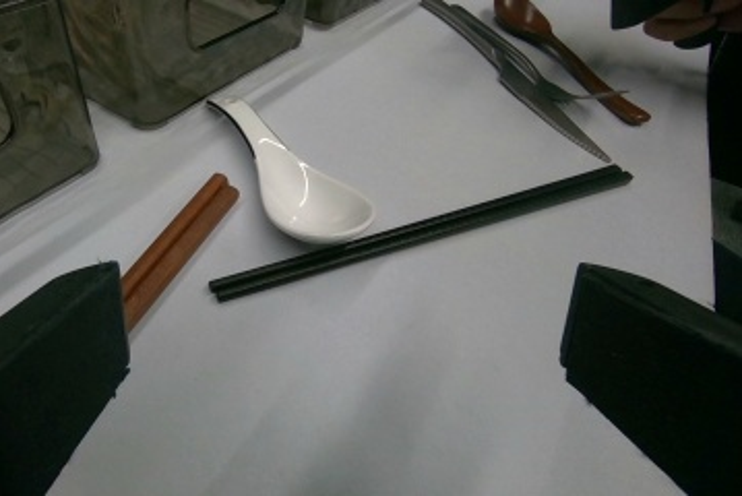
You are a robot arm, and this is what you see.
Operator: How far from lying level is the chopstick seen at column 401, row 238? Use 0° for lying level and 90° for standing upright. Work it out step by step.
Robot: Ends: left column 211, row 293; right column 629, row 170
Axis, right to left (right, down, forward): (-0.84, 0.25, -0.48)
Up: (0.23, -0.65, -0.73)
Result: 0°.
